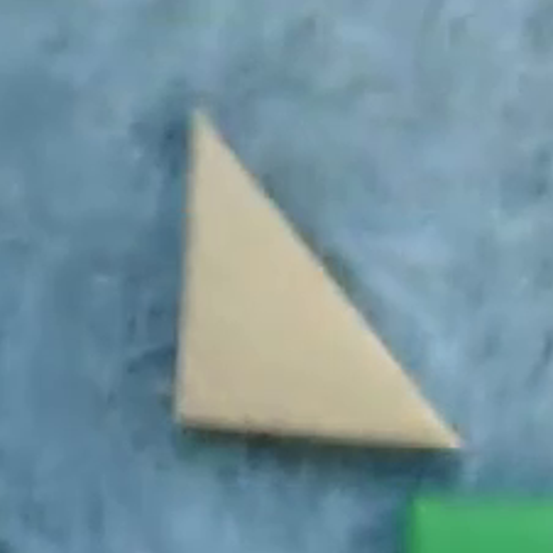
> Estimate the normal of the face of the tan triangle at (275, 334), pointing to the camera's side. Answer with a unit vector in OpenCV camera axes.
x=-0.03, y=0.00, z=-1.00
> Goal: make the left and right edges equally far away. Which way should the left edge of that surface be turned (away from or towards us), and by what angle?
Turn it 2 degrees towards us
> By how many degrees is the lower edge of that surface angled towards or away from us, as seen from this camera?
3 degrees away
